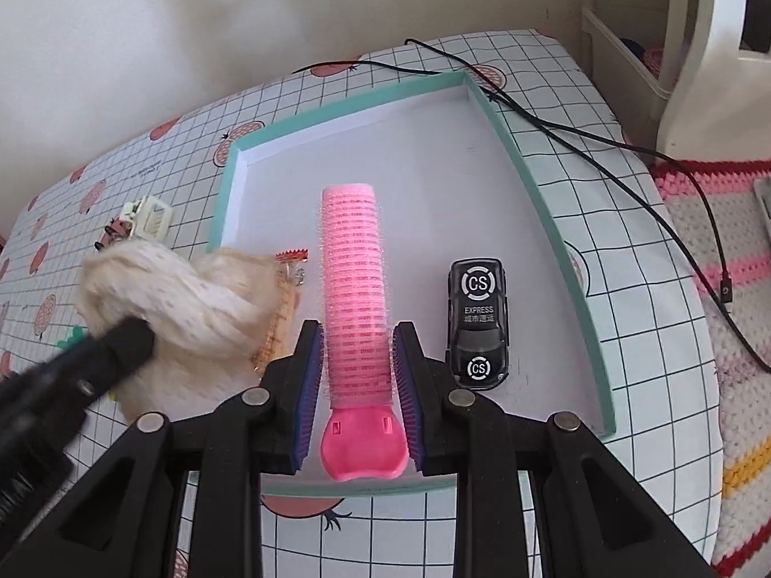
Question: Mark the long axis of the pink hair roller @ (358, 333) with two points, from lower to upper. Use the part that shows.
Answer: (370, 480) and (346, 184)

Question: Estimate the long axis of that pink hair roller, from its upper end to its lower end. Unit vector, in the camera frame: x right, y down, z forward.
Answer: [0.10, 0.97, -0.22]

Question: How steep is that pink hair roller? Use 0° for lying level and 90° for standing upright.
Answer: 13 degrees

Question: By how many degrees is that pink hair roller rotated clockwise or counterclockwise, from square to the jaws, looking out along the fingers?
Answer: 6 degrees counterclockwise

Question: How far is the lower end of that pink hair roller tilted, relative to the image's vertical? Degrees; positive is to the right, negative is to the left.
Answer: 5

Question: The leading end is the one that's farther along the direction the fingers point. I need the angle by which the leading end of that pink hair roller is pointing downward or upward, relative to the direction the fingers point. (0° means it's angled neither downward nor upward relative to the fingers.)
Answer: 54 degrees upward

